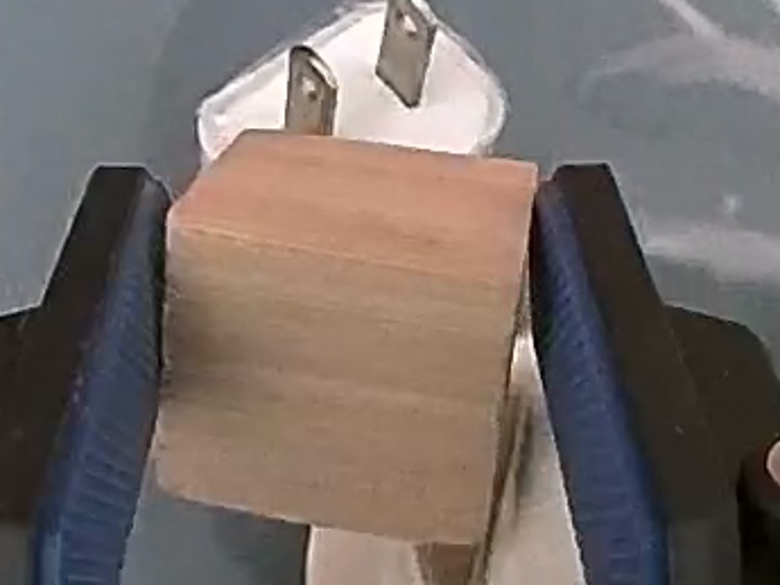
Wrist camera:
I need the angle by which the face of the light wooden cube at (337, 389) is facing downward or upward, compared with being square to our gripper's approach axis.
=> 0 degrees
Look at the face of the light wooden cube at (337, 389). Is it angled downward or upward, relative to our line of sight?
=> downward
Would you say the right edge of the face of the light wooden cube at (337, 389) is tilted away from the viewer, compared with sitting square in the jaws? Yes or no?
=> no
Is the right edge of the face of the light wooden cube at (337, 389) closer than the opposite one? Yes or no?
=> yes
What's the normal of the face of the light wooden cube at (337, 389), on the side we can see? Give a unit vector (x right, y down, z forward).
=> [-0.17, 0.54, -0.82]
